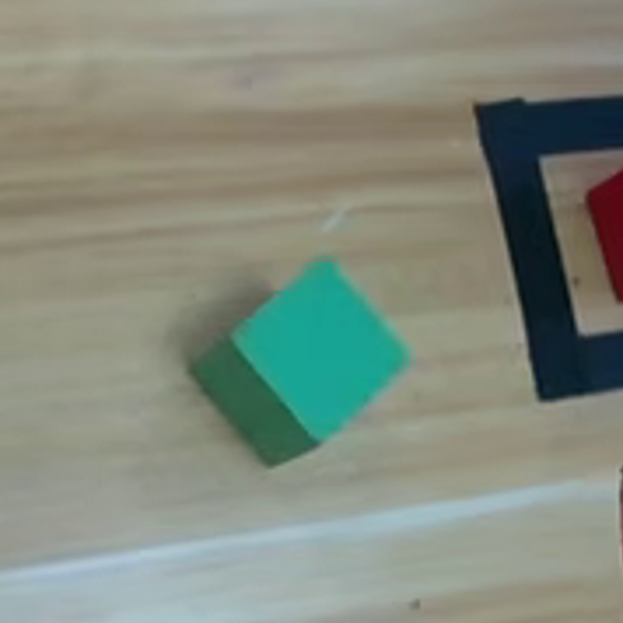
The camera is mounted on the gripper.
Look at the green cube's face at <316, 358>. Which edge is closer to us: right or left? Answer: left
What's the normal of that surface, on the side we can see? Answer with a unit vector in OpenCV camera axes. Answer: x=0.35, y=-0.26, z=-0.90
